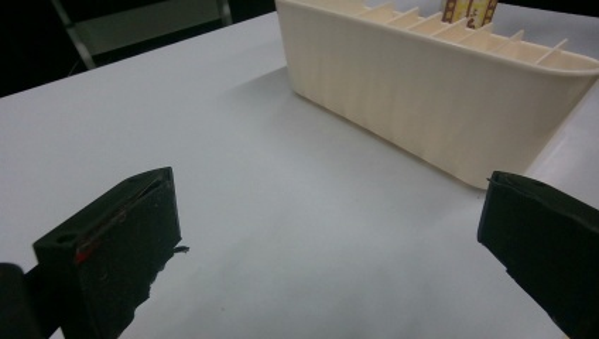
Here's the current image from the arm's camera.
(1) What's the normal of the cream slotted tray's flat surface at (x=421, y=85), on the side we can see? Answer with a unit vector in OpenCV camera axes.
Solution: (-0.73, 0.57, -0.38)
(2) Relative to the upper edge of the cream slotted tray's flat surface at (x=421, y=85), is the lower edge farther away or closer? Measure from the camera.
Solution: Farther away.
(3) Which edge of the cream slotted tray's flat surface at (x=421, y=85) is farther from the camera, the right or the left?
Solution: The left edge.
